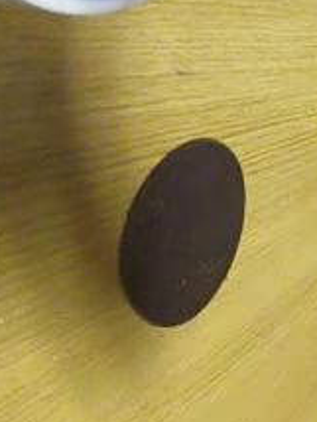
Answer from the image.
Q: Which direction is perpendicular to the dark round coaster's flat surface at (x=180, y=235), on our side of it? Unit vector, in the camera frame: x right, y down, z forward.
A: x=0.72, y=0.28, z=-0.63
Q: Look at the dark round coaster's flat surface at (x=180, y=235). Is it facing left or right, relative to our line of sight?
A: Right
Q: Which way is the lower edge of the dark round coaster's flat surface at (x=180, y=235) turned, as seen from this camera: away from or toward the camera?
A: Away
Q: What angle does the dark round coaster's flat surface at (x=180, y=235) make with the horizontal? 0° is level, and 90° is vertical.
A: 0°
